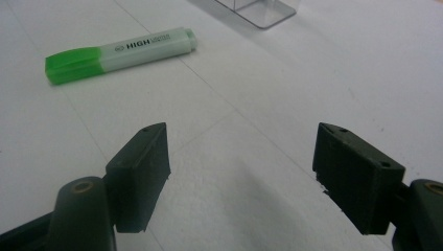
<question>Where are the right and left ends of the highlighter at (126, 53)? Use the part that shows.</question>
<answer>(195, 36) and (46, 73)</answer>
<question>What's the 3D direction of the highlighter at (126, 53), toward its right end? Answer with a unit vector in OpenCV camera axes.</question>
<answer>(0.92, -0.32, 0.23)</answer>
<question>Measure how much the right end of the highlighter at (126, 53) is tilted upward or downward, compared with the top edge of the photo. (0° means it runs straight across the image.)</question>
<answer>upward by 14°</answer>
